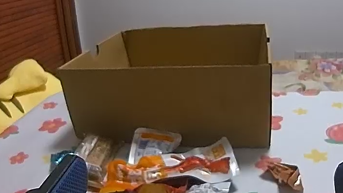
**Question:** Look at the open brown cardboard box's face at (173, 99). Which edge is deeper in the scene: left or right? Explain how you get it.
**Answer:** Normal (right, down, forward): (-0.26, 0.47, -0.84)
Result: Left

